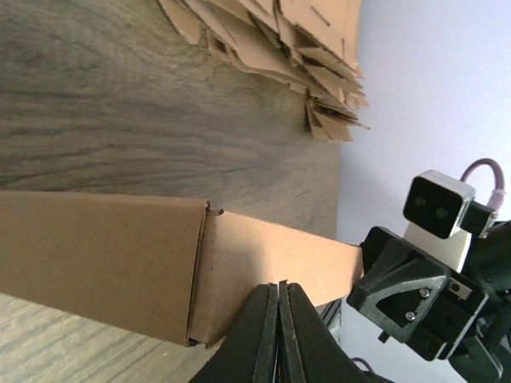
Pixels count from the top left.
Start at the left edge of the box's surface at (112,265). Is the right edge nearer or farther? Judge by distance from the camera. Nearer.
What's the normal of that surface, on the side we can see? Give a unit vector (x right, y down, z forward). [-0.45, -0.10, -0.89]
